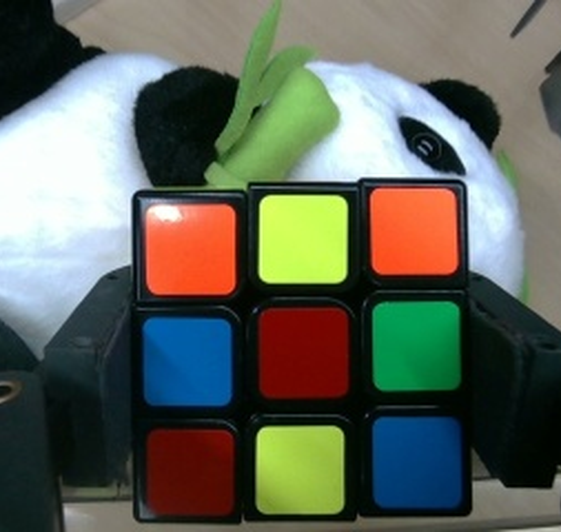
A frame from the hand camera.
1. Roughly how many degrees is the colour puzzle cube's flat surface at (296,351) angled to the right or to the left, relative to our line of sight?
5° to the right
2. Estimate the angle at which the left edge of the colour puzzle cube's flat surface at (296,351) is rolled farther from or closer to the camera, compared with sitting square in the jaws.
1° farther from the camera
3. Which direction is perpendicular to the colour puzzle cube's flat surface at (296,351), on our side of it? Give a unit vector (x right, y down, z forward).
(0.05, -0.05, -1.00)
